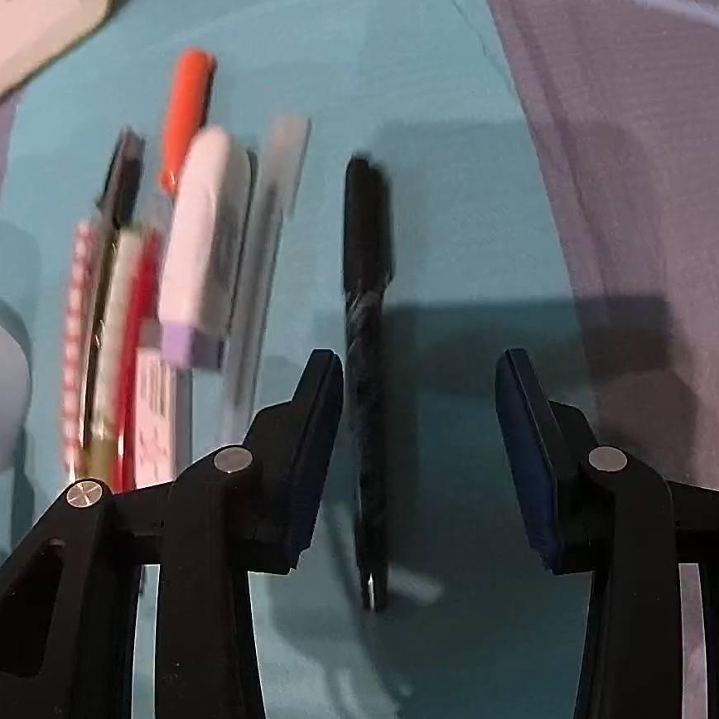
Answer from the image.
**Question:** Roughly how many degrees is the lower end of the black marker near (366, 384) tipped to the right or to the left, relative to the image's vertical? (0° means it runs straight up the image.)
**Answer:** right by 1°

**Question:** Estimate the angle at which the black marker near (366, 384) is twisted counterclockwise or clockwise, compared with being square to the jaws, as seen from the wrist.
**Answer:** CCW by 3°

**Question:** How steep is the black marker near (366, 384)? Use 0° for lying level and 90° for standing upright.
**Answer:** 0°

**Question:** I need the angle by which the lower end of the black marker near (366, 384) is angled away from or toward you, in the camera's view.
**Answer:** toward by 7°

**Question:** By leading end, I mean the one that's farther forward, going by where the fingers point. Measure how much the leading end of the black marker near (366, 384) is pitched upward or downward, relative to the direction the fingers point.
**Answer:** up by 53°

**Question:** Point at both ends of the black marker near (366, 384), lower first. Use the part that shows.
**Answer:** (374, 610) and (366, 155)

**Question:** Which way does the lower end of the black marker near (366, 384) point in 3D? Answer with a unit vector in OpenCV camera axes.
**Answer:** [0.01, 0.99, -0.14]

